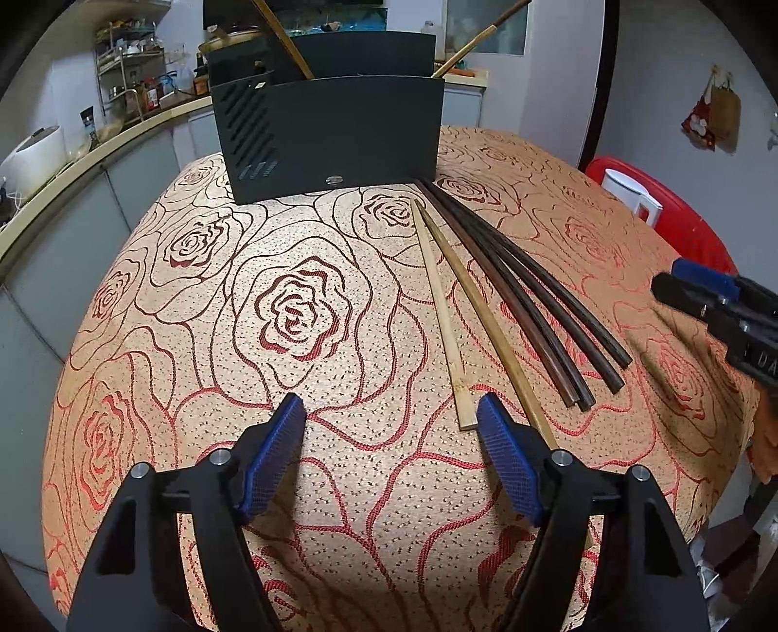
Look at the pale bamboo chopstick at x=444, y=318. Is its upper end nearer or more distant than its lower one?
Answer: more distant
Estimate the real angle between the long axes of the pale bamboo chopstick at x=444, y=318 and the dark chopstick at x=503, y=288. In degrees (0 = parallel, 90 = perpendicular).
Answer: 11 deg
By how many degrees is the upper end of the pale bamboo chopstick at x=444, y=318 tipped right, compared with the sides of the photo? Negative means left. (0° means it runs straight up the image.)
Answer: -14
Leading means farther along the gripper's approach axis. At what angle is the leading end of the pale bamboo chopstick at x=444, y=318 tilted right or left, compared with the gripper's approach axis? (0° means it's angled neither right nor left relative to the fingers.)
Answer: left by 4 deg
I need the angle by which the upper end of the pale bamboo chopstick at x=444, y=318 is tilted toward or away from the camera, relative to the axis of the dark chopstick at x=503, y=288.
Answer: away from the camera by 4 deg
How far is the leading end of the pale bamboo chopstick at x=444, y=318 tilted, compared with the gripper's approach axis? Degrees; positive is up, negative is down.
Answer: 34
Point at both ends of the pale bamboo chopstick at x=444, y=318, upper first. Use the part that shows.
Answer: x=414, y=207 and x=468, y=430
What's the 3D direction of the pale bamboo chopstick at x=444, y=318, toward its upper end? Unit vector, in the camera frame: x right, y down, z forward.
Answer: x=-0.06, y=-0.74, z=0.66
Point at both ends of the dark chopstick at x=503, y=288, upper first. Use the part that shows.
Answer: x=418, y=181 and x=574, y=404
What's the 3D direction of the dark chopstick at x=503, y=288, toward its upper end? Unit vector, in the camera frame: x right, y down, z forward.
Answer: x=-0.25, y=-0.72, z=0.64
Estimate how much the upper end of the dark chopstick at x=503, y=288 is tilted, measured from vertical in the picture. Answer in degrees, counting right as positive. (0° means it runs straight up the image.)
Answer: -35
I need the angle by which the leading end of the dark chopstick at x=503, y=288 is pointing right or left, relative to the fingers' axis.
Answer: left by 17 deg
